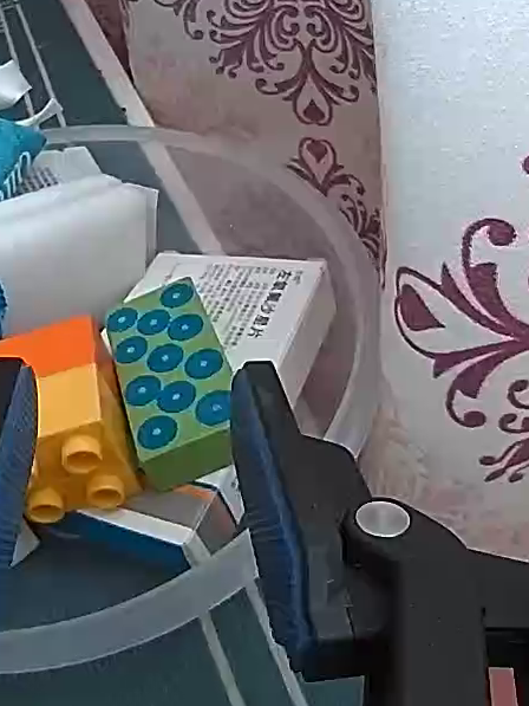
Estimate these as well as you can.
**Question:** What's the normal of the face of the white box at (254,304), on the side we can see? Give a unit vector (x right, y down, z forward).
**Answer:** [-0.23, -0.65, -0.72]

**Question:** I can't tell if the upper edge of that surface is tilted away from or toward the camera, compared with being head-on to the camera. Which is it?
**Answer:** away from the camera

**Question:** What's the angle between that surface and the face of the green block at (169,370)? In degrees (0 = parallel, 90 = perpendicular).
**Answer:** 10 degrees

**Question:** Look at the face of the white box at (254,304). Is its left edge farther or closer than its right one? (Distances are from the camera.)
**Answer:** farther

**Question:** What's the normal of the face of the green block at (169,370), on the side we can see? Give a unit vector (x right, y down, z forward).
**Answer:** [-0.09, -0.59, -0.80]

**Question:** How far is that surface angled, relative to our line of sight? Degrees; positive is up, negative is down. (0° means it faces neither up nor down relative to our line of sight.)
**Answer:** 36

